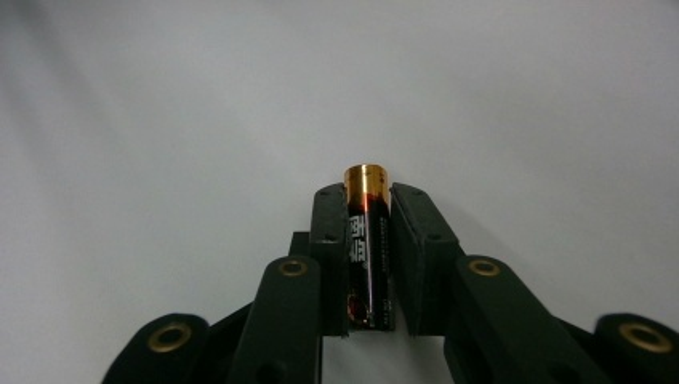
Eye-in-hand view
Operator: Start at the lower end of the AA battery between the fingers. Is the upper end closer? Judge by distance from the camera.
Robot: nope
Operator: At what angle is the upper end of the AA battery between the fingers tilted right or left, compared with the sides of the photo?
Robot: 1° left
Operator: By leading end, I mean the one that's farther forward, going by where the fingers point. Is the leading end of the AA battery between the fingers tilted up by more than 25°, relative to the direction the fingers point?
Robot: yep
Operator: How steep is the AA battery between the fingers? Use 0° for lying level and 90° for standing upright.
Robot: 1°
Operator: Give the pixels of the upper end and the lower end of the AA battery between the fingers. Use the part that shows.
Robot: (x=366, y=165) and (x=369, y=330)
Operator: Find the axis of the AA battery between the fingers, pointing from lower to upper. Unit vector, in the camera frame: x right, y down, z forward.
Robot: [0.01, -0.91, 0.41]
